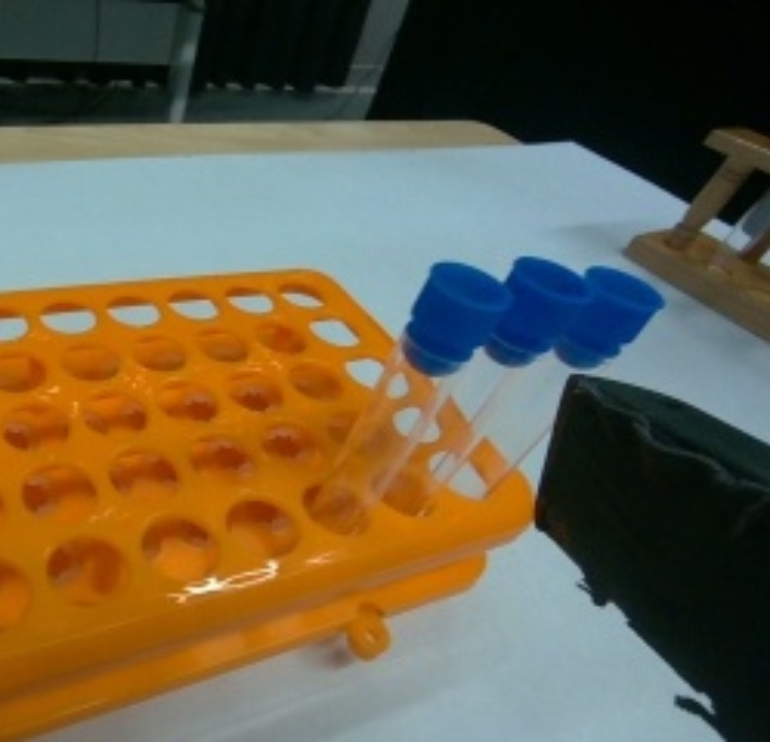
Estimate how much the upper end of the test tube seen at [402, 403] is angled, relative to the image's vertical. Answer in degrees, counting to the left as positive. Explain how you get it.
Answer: Ends: upper [480, 272]; lower [328, 527]
Result: -31
